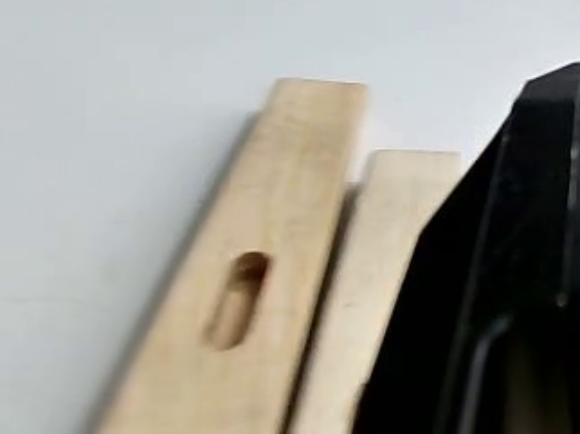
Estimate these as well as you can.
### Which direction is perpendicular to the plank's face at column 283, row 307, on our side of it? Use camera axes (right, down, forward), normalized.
(0.03, -0.69, -0.72)

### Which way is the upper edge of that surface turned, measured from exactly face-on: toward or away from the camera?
away

